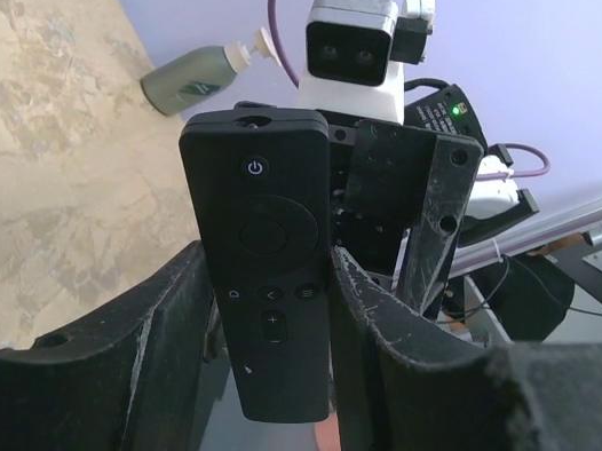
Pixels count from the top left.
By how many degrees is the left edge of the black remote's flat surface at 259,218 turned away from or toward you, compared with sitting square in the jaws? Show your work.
Normal (right, down, forward): x=0.00, y=0.64, z=-0.77
Line between the fingertips: x=1.00, y=0.00, z=0.03
Result: away by 1°

